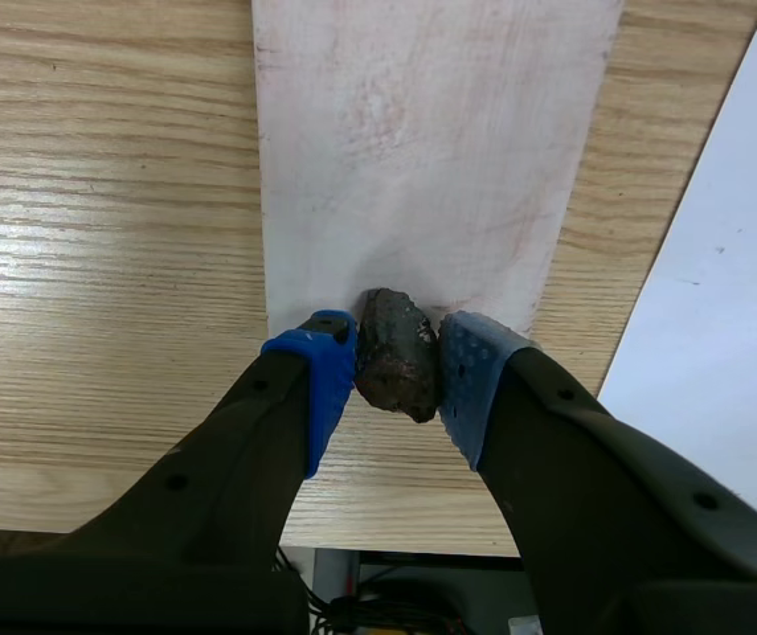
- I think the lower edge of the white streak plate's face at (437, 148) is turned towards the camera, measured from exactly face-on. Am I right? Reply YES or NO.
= NO
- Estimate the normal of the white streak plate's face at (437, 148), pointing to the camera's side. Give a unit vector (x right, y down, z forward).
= [0.06, 0.58, -0.81]
